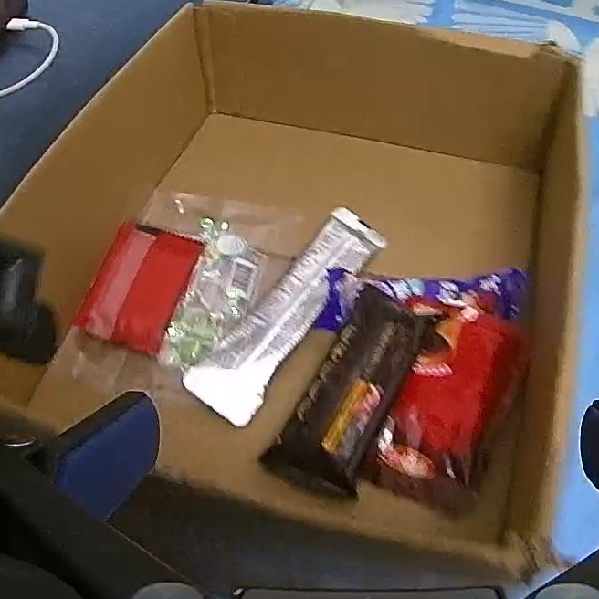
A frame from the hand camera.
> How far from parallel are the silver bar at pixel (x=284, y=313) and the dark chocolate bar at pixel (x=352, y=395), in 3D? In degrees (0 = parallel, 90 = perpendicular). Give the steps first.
Ends: upper (x=358, y=216); lower (x=211, y=410)
Axis, lower to upper (right, down, forward): [0.52, -0.68, 0.52]
Other ends: upper (x=403, y=300); lower (x=300, y=488)
Other axis, lower to upper: [0.49, -0.77, 0.41]
Result: 8°
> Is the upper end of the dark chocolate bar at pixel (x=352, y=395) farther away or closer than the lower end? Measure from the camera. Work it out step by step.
Ends: upper (x=403, y=300); lower (x=300, y=488)
Axis, lower to upper (right, down, forward): [0.49, -0.77, 0.41]
Result: farther away
